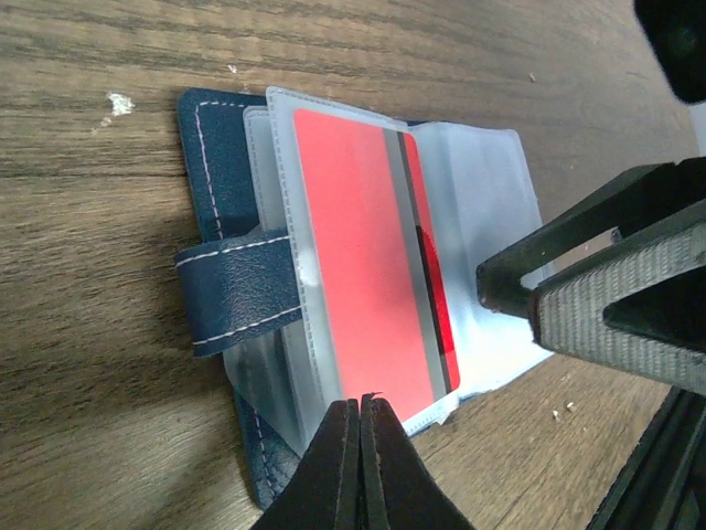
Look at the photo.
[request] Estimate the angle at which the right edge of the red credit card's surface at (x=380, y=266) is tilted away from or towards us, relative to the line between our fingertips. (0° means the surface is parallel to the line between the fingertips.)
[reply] Away by 46°
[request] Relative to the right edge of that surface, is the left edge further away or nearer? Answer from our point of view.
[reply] Nearer
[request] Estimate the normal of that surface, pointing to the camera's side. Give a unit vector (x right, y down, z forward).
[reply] x=0.70, y=-0.15, z=-0.69
